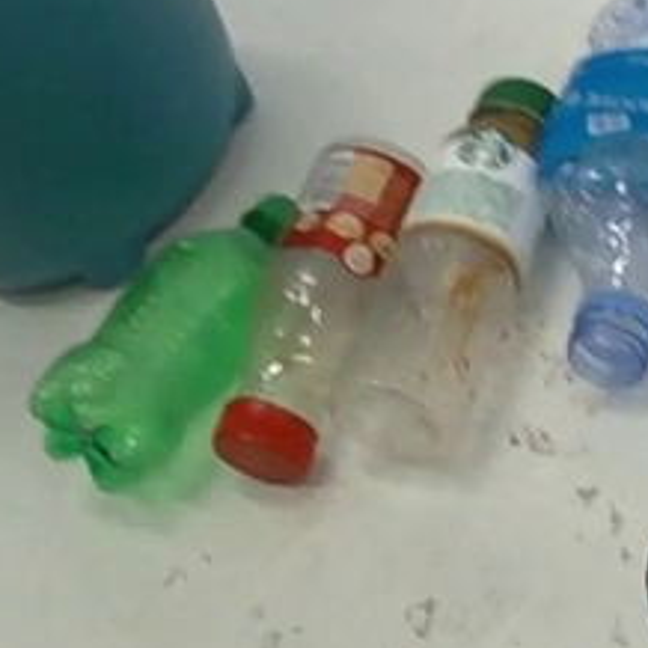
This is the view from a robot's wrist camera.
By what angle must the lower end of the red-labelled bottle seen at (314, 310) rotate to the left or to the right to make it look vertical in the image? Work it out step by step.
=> Ends: lower (251, 477); upper (378, 141)
Result: turn it 21° to the right
